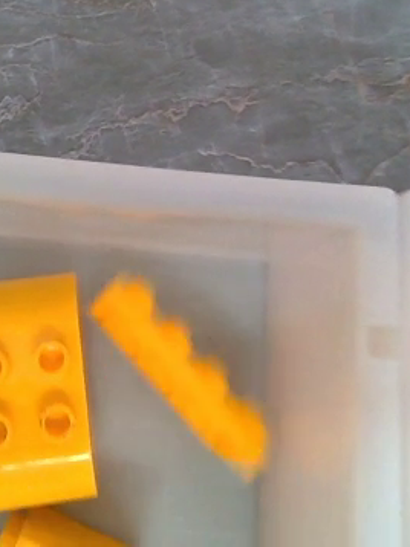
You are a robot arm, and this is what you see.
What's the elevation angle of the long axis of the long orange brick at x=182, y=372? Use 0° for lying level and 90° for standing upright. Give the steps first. Ends: lower x=263, y=468; upper x=107, y=285
Axis, upper to lower (right, down, forward): x=0.67, y=0.74, z=-0.06
Up: x=0.16, y=-0.09, z=-0.98
Result: 6°
